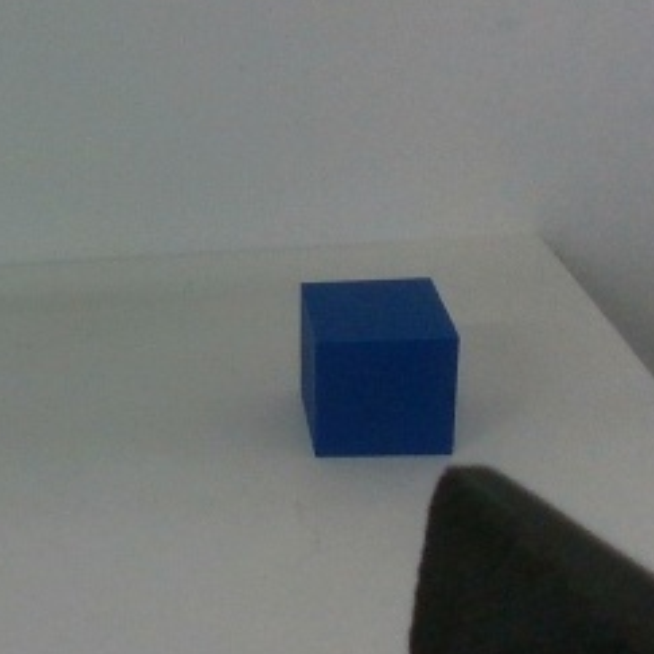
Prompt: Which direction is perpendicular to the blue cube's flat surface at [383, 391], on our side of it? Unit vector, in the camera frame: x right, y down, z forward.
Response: (0.09, 0.53, -0.84)

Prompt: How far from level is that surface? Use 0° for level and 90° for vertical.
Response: 85 deg

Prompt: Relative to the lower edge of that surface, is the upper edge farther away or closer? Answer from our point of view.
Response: closer

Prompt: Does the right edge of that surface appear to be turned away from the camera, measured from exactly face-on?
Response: yep

